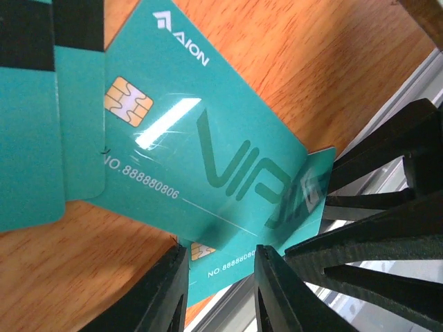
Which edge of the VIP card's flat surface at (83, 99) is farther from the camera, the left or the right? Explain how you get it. Normal (right, down, forward): (0.59, 0.34, -0.73)
Result: Right.
